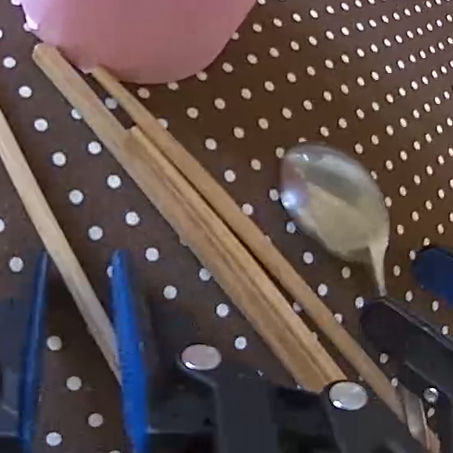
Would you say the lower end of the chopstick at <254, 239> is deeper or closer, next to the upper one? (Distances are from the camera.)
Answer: deeper
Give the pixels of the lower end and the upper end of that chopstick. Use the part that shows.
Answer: <402, 414> and <94, 68>
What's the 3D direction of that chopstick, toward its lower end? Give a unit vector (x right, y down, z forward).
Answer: [0.67, 0.72, 0.19]
